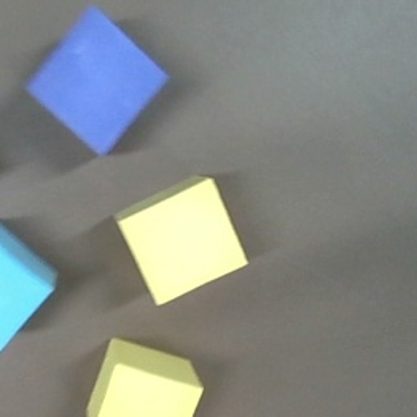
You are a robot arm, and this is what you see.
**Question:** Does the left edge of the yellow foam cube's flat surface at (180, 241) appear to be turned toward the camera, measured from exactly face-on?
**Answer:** Yep.

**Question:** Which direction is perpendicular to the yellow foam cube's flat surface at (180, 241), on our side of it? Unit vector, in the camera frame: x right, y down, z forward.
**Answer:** x=0.20, y=0.07, z=-0.98

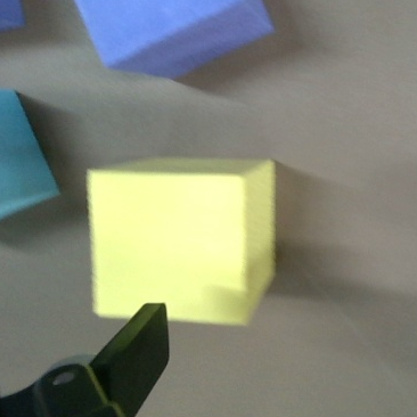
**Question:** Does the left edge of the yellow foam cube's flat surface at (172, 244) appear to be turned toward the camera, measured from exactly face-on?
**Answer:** Nope.

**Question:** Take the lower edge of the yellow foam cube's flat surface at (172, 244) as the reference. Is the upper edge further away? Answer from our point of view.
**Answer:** Nope.

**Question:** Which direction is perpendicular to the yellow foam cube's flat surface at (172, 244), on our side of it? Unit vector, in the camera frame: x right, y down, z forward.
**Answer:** x=-0.33, y=0.20, z=-0.92

